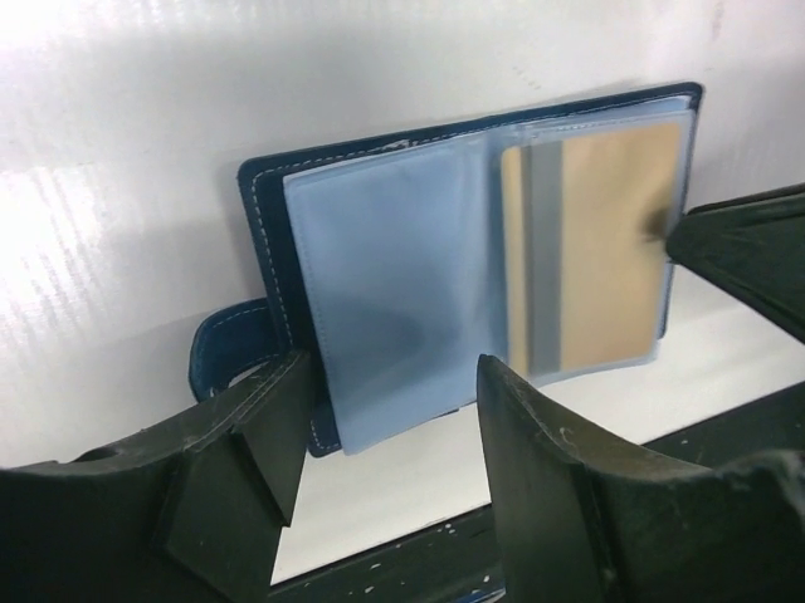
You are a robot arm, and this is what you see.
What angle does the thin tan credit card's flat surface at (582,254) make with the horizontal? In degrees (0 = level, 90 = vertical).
2°
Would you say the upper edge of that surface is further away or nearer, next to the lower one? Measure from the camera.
nearer
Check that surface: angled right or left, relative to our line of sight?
right
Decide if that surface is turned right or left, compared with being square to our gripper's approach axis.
right
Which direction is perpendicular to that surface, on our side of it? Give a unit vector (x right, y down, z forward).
[0.32, 0.40, -0.86]
